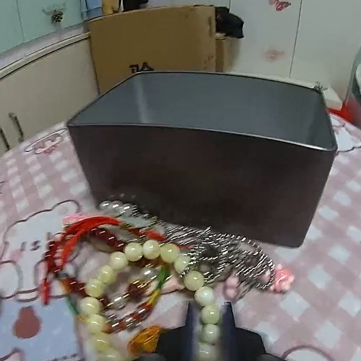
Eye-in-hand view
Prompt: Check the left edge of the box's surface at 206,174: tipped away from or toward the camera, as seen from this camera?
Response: away from the camera

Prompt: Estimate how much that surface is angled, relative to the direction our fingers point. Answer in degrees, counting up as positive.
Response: -38

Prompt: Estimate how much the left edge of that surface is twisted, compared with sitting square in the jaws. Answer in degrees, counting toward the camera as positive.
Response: -15

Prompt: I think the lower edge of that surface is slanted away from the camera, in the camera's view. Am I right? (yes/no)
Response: yes

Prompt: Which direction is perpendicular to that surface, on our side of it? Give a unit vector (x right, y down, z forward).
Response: x=-0.33, y=0.61, z=-0.72

